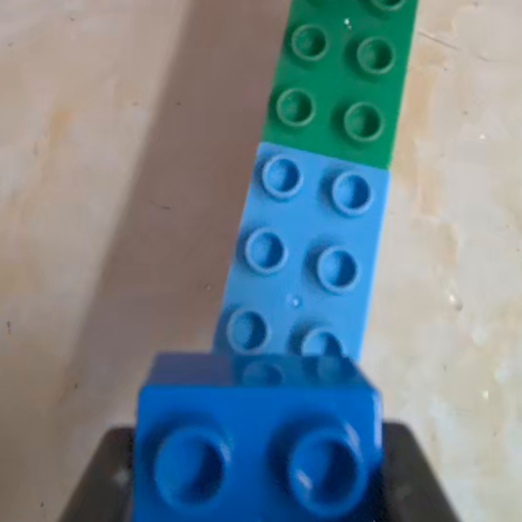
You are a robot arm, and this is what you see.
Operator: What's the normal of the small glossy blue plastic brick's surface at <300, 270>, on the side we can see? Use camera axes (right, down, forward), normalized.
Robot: (-0.08, -0.10, -0.99)
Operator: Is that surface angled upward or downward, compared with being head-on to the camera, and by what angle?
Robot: 5 degrees up
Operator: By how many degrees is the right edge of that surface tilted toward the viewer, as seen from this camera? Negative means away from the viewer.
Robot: 1
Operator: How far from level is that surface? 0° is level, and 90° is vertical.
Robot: 1 degree
